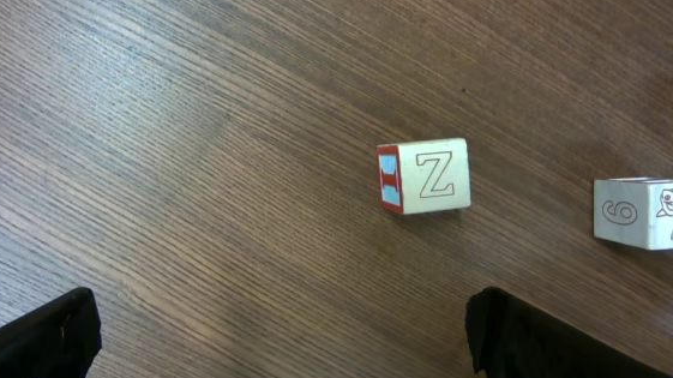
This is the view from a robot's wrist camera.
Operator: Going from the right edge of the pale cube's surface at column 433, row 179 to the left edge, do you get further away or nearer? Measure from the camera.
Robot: Nearer
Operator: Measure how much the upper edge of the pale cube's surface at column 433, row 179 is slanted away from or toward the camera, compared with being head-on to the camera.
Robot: Toward the camera by 5 deg
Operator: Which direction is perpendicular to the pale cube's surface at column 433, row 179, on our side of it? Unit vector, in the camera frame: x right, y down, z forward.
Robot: [0.19, 0.11, -0.98]
